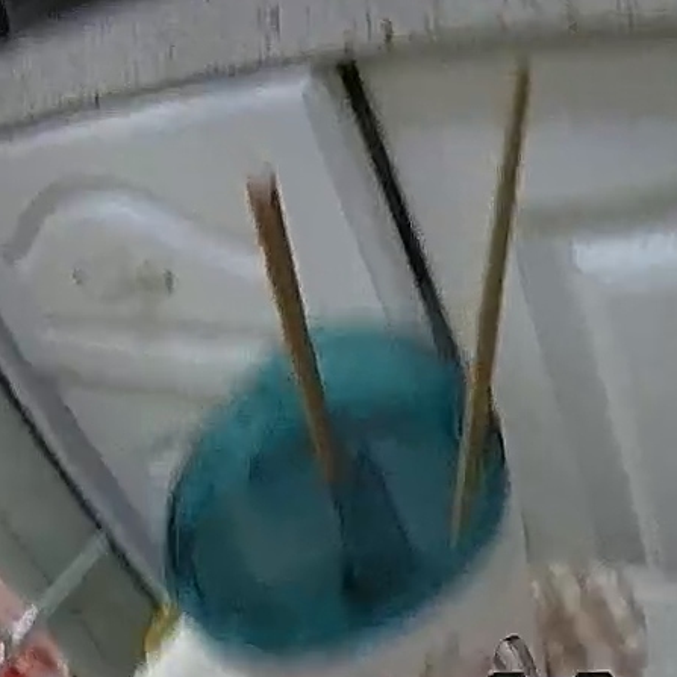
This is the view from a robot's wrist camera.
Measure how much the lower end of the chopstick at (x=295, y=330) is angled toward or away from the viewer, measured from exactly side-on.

5° away from the viewer

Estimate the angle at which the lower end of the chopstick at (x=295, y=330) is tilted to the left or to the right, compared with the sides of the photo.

14° to the right

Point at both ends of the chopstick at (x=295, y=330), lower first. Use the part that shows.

(x=334, y=486) and (x=259, y=175)

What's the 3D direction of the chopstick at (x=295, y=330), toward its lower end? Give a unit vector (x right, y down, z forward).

(0.24, 0.97, 0.11)

